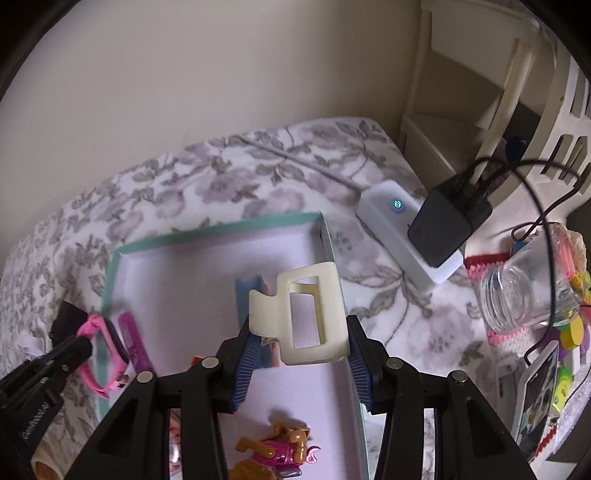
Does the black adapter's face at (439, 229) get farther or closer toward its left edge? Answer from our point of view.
Farther.
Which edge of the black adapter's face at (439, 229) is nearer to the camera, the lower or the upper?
Upper.
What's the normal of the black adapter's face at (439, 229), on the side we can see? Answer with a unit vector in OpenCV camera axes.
x=-0.85, y=0.48, z=-0.19
